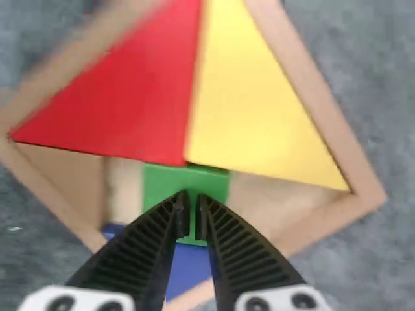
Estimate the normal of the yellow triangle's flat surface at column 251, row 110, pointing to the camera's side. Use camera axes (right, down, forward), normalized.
[0.00, 0.26, -0.96]

